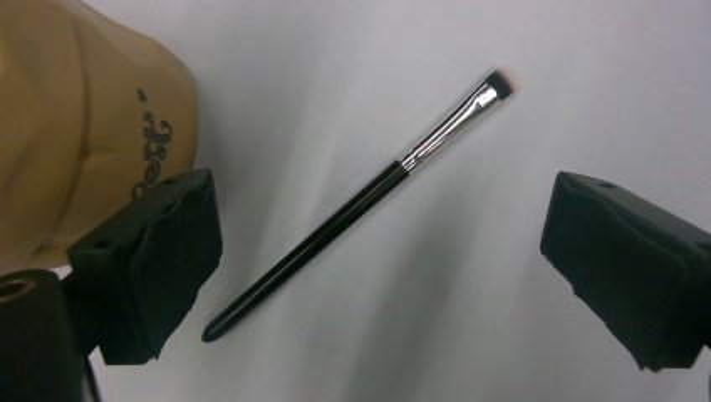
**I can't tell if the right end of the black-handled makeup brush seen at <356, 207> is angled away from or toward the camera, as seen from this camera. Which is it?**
Toward the camera

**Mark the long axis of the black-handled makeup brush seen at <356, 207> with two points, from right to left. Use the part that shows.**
<508, 77> and <202, 339>

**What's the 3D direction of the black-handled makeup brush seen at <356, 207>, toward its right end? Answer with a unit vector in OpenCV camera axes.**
[0.75, -0.65, -0.11]

